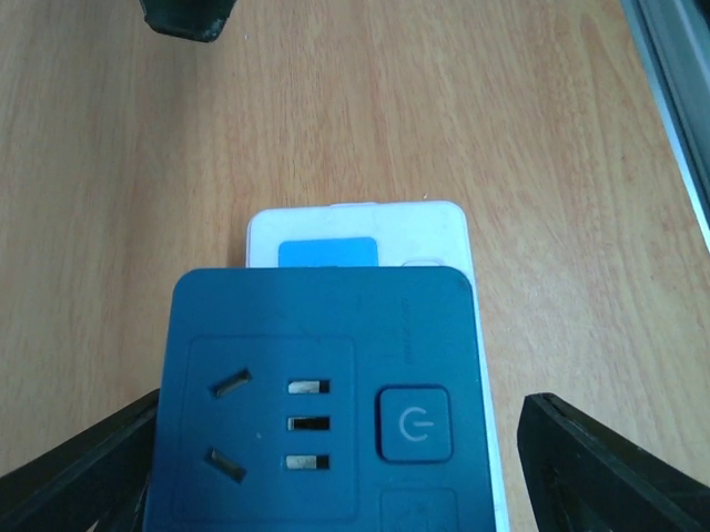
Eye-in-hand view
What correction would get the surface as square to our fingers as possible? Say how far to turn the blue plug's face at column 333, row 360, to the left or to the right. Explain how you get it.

Normal (right, down, forward): x=0.00, y=-0.32, z=-0.95
Fingers: x=0.01, y=-0.44, z=0.90
Result: 0°.

